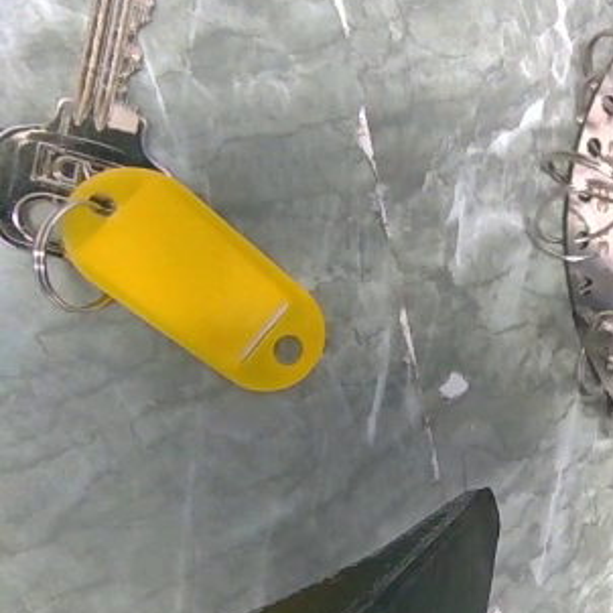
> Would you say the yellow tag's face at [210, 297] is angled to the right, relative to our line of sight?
Yep.
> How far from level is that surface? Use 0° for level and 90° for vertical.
7°.
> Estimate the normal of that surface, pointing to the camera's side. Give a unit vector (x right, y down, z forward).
(0.43, 0.12, -0.89)
